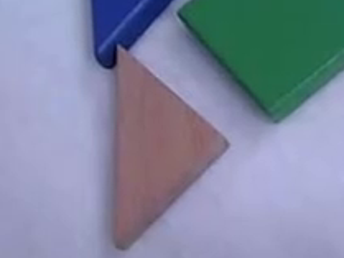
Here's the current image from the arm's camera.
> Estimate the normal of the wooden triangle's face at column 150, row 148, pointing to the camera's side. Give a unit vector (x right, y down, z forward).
x=-0.33, y=-0.28, z=-0.90
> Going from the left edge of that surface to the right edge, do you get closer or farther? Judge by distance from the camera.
closer
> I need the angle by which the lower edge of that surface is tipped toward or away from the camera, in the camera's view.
toward by 16 degrees
